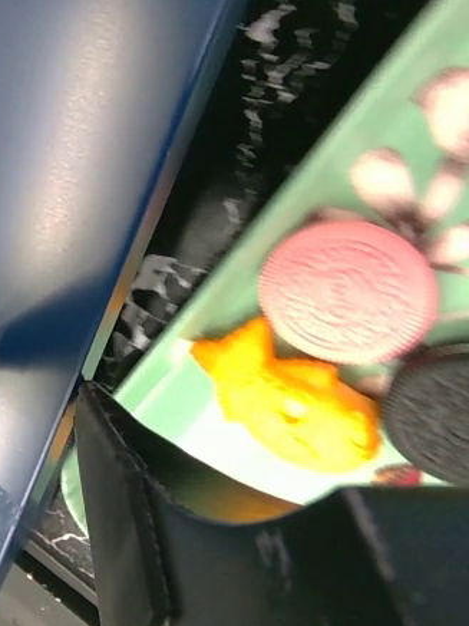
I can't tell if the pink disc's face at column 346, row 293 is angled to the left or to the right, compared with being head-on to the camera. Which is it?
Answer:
To the left.
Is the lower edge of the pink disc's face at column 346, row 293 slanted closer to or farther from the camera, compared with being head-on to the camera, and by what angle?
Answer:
Farther from the camera by 22 degrees.
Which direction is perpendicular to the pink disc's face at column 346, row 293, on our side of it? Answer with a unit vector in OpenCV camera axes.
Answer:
(-0.28, 0.40, -0.87)
